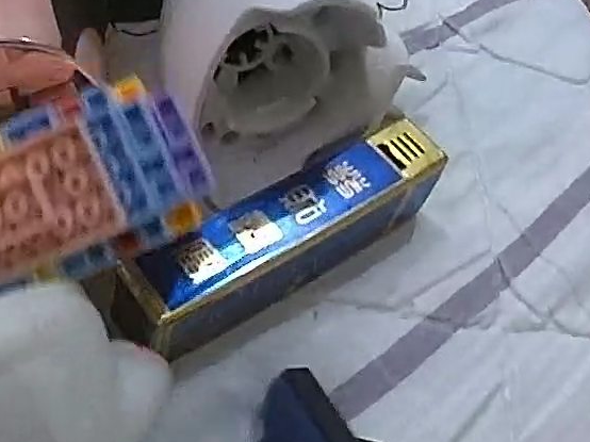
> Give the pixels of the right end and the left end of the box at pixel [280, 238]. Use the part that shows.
[438, 142] and [118, 328]
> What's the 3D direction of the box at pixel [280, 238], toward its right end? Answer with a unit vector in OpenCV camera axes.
[0.74, -0.42, 0.52]
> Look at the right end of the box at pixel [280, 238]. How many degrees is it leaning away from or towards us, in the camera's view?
33 deg away from us
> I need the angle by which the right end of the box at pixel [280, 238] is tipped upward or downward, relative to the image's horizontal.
30 deg upward
